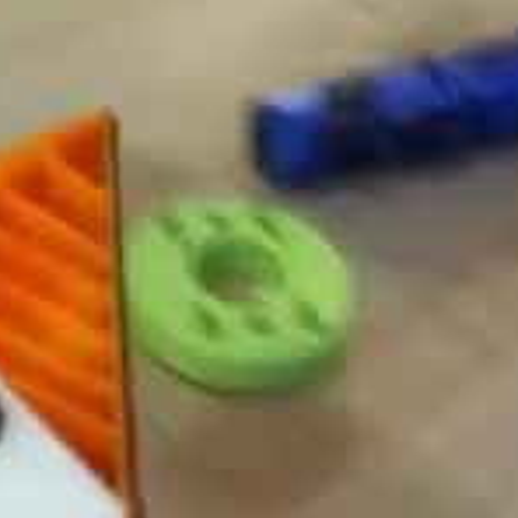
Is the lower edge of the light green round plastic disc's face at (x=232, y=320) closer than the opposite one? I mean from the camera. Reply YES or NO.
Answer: YES
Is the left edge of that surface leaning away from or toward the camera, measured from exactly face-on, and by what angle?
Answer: Toward the camera by 12 degrees
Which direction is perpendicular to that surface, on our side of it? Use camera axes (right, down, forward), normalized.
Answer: [0.16, -0.72, -0.68]
